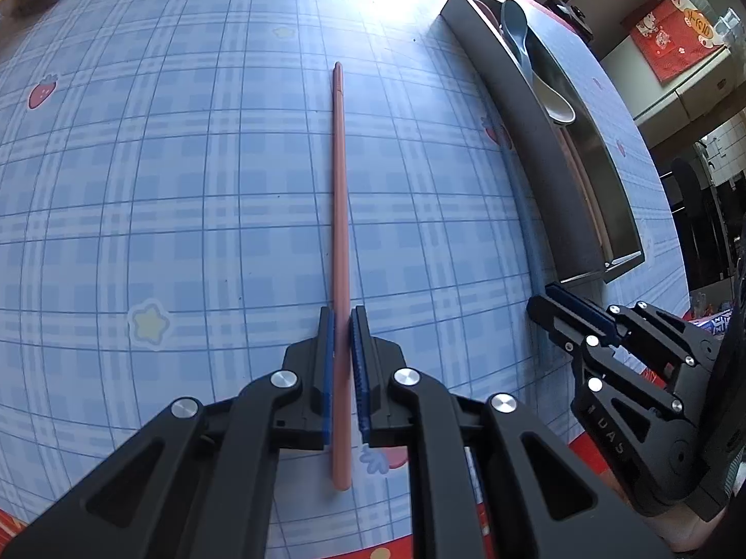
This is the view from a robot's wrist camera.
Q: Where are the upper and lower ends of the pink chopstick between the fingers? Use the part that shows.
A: (337, 62) and (343, 490)
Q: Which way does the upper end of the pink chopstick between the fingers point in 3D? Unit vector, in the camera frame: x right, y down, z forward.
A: x=-0.04, y=-0.98, z=0.19
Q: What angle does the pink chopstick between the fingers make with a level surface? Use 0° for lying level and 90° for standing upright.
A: 1°
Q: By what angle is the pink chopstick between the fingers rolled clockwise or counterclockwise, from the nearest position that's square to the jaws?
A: 1° counterclockwise
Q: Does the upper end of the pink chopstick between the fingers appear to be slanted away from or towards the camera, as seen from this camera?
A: Away
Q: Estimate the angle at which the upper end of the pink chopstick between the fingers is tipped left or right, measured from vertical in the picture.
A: 1° left
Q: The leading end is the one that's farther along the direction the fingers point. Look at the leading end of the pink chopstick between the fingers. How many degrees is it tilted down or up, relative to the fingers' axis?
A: 57° up
